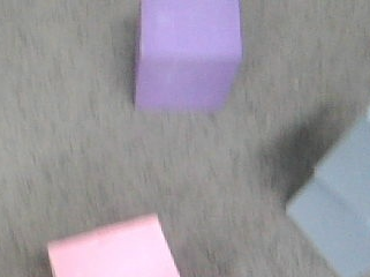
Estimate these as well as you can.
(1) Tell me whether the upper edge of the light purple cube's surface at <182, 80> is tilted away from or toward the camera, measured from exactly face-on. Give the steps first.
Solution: Normal (right, down, forward): (0.02, 0.88, -0.48)
Result: Toward the camera.
